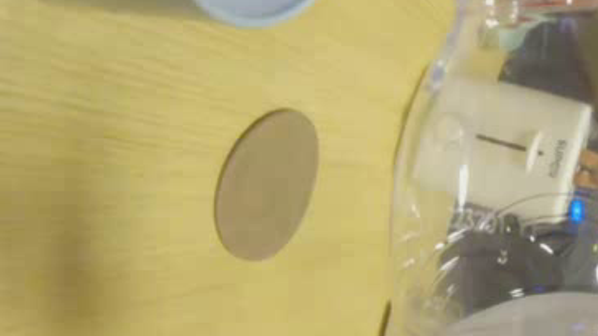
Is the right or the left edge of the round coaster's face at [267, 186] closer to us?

the left edge

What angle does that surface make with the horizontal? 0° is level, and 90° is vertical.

0°

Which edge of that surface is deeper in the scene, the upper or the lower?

the lower edge

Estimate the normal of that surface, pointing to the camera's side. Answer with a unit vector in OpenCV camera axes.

(0.80, 0.27, -0.53)

